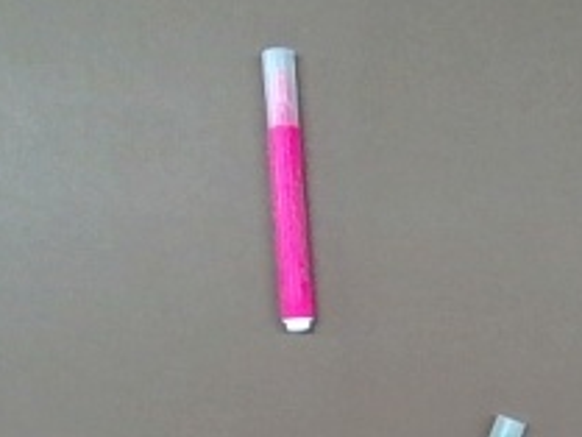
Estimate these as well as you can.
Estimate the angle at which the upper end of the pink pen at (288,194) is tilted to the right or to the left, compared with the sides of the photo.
4° to the left.

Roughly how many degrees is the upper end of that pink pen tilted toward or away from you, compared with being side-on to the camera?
8° away from me.

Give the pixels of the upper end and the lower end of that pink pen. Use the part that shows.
(276,48) and (298,330)

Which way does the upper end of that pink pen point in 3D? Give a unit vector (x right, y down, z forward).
x=-0.07, y=-0.99, z=0.11

